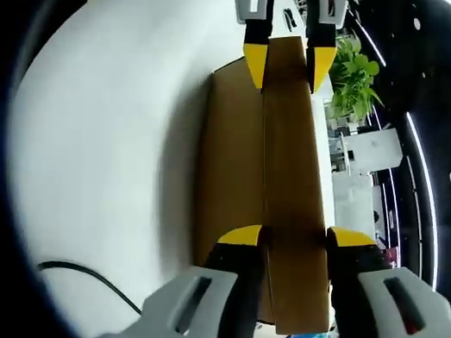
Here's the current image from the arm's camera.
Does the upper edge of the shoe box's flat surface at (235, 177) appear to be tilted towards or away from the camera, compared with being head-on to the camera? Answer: Away.
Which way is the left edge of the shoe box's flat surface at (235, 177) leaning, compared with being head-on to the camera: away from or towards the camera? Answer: Away.
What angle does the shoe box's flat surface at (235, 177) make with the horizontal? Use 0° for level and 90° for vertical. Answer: 86°.
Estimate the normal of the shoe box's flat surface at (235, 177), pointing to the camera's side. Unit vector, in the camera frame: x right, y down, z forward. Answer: (-0.72, -0.25, -0.65)
